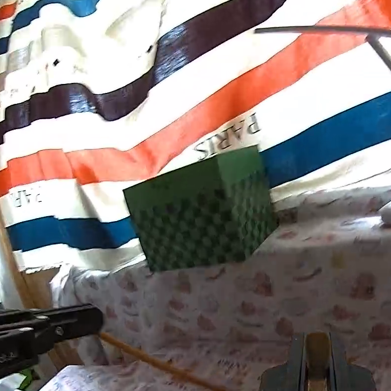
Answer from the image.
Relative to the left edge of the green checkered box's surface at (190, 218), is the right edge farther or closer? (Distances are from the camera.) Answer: Closer.
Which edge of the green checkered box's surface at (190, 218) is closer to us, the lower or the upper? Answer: Upper.
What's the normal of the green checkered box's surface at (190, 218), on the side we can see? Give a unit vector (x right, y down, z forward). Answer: (-0.54, 0.26, -0.80)
